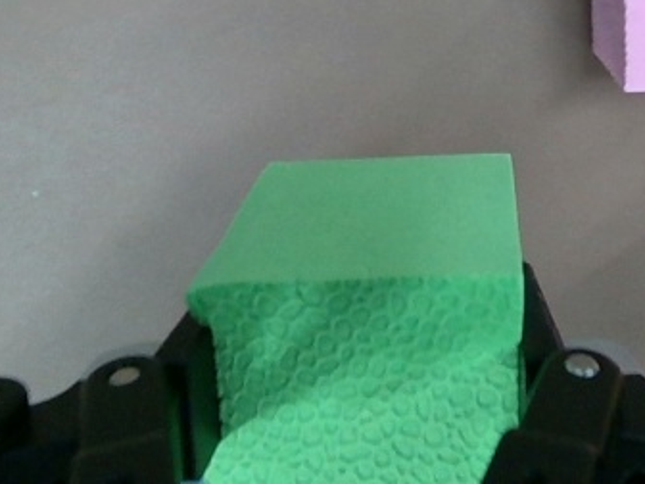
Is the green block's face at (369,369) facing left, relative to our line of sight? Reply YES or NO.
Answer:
YES
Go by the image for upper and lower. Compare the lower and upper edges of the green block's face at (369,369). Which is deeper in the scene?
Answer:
The lower edge
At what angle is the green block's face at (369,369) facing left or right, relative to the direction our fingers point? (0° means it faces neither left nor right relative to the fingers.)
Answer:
6 deg left
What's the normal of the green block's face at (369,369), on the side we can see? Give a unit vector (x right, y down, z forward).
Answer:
(-0.22, 0.30, -0.93)
